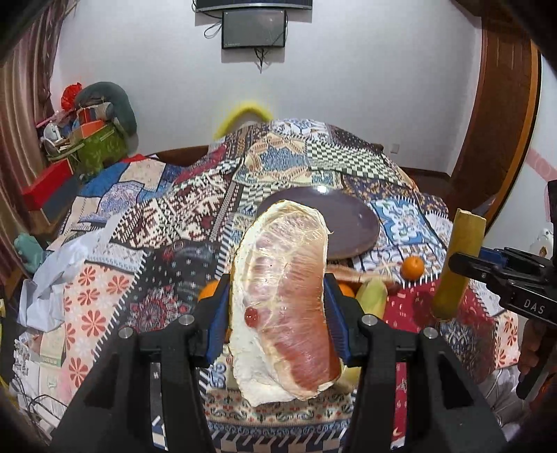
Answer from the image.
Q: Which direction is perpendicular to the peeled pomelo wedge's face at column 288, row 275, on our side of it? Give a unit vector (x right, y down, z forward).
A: [0.19, -0.56, -0.81]
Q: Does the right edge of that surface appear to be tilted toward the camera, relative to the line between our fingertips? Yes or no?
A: no
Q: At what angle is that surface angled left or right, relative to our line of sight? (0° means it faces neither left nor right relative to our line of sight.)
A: right by 14°
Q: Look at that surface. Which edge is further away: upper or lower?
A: upper
